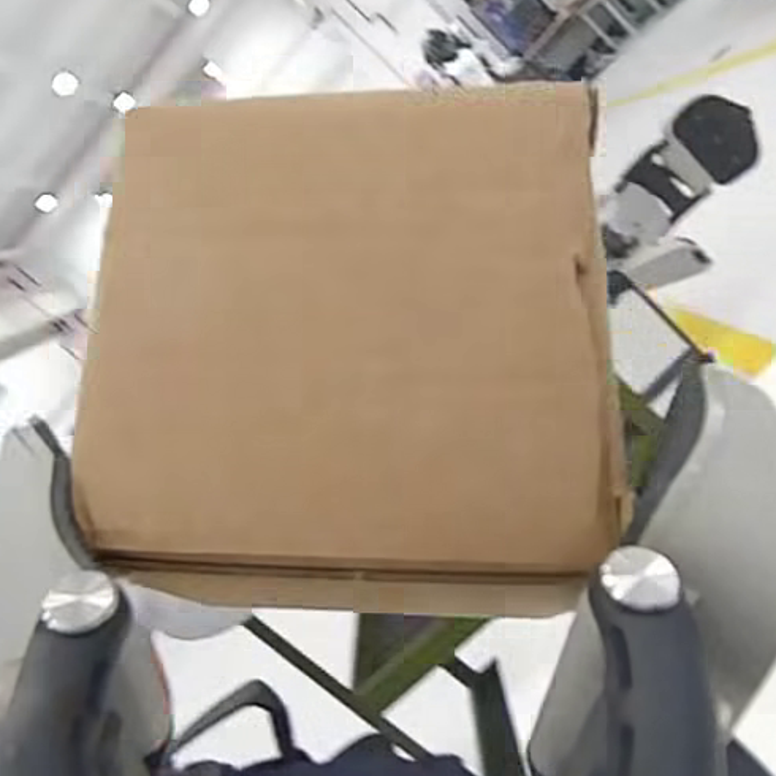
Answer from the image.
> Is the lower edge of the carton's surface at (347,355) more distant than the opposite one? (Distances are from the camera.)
no
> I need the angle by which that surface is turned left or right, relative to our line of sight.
left by 7°
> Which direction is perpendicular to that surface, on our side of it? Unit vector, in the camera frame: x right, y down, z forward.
x=-0.07, y=-0.33, z=-0.94
